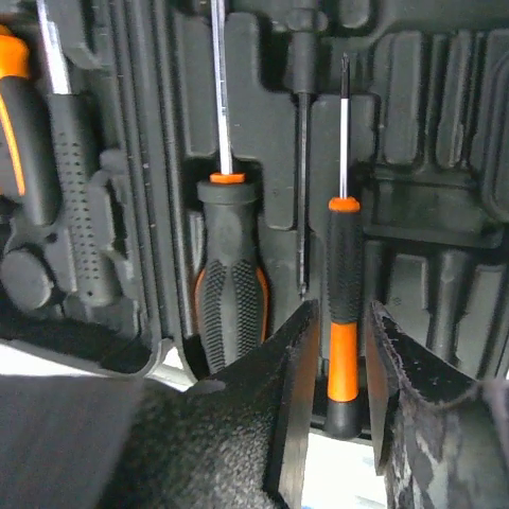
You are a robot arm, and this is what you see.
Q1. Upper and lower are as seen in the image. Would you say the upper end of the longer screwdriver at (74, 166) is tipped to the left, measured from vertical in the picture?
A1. yes

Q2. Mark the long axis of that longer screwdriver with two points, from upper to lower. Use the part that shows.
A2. (48, 1) and (95, 307)

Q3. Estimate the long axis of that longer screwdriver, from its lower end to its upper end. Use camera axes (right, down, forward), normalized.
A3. (-0.02, -0.95, -0.30)

